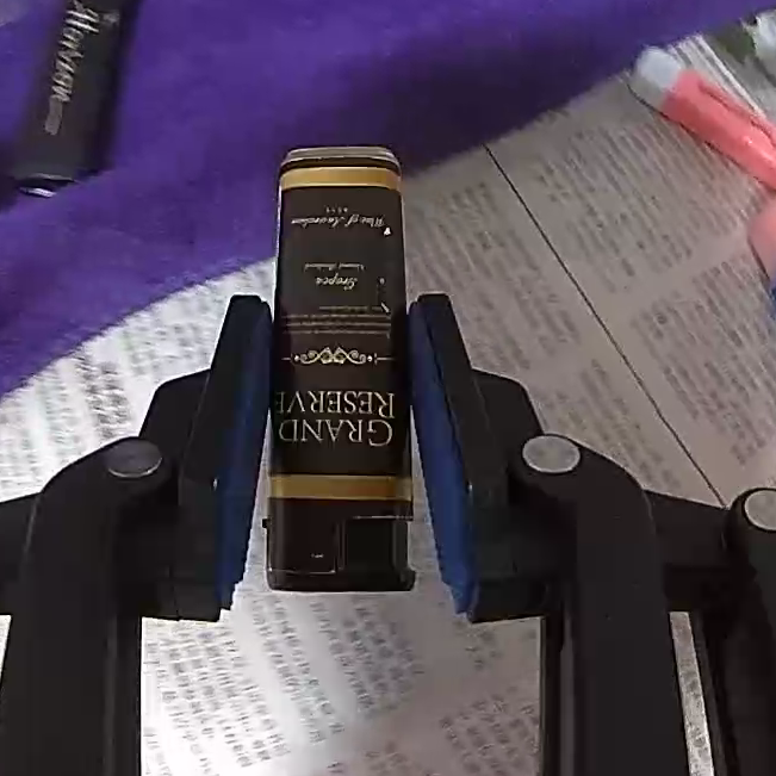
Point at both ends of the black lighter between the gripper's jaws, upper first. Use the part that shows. column 335, row 145 and column 339, row 592
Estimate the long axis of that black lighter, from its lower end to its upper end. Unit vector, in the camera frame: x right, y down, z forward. (-0.03, -0.97, 0.22)
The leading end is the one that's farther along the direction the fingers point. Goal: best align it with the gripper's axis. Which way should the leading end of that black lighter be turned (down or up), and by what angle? Turn it 42 degrees down.
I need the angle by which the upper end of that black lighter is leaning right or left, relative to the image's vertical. 0 degrees.
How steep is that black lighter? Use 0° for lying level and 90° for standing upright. 1 degree.
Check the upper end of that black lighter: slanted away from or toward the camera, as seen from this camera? Away.
